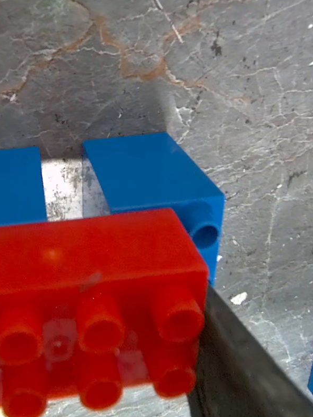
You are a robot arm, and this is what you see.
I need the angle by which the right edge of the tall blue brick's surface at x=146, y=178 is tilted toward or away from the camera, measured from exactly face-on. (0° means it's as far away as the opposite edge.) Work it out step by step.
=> Normal (right, down, forward): (0.08, -0.80, -0.59)
Result: 7 degrees away
